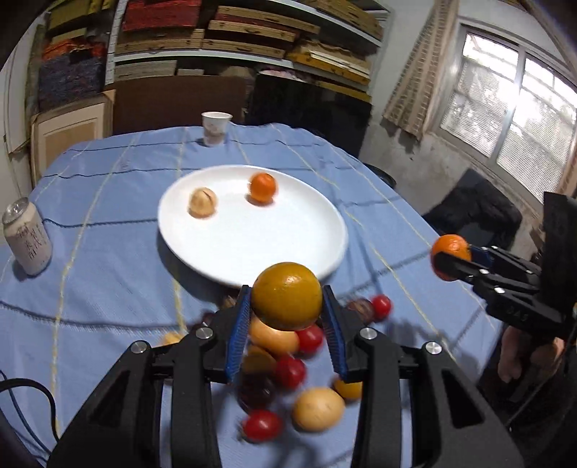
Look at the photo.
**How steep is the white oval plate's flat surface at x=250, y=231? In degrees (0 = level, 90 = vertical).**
1 deg

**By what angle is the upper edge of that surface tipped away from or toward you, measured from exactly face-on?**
48 deg away from me

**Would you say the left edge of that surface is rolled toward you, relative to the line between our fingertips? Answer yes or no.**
yes

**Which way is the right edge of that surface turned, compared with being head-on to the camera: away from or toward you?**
away from me

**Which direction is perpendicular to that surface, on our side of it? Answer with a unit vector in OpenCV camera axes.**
(0.26, -0.73, -0.64)

